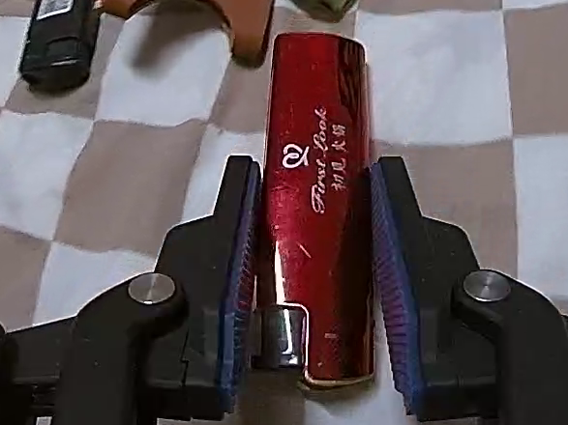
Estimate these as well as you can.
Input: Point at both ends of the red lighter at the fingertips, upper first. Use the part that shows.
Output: 321,33 and 311,387
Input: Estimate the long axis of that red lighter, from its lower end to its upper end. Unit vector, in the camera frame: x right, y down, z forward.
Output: x=0.05, y=-0.97, z=0.25
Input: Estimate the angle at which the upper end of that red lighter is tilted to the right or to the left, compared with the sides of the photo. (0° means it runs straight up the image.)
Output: Right by 2 degrees
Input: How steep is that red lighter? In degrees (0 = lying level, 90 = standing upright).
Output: 5 degrees
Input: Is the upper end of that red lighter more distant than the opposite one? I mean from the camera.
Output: Yep
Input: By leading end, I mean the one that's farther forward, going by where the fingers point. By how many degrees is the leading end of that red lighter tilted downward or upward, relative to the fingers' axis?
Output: Up by 42 degrees
